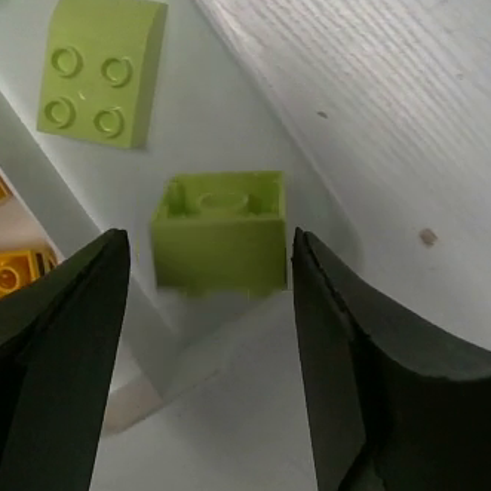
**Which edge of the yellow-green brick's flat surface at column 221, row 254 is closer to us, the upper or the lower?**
upper

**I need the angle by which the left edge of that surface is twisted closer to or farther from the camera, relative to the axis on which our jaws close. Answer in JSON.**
{"direction": "farther", "degrees": 6}

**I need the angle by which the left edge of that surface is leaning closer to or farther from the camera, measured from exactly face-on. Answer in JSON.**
{"direction": "farther", "degrees": 8}

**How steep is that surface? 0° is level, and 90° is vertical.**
5 deg

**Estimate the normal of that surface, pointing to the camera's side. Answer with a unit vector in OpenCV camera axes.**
x=-0.09, y=0.37, z=-0.92

